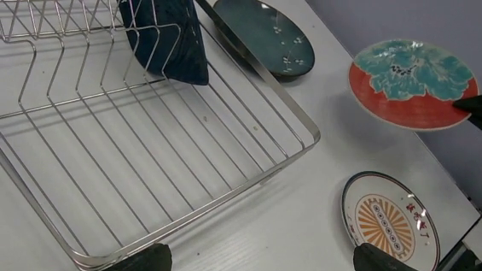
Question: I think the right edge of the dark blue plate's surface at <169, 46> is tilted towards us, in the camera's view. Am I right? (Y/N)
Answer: Y

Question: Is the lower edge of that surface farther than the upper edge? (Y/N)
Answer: Y

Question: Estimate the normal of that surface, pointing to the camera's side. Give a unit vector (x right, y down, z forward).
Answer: (-0.66, 0.25, -0.71)

